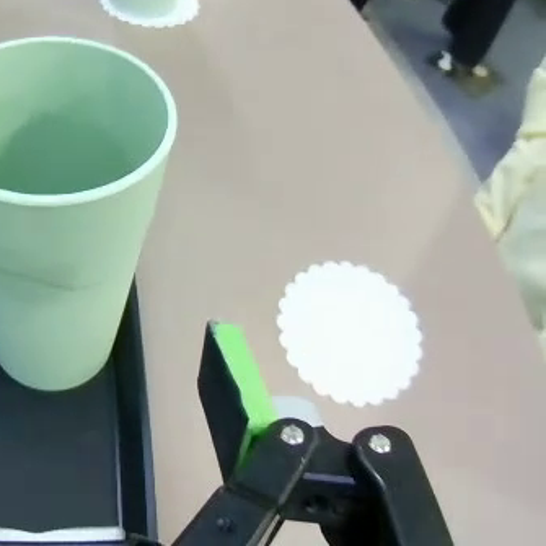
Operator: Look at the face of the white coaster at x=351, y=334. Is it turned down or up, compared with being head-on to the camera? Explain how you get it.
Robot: Normal (right, down, forward): [0.27, -0.57, -0.78]
Result: up
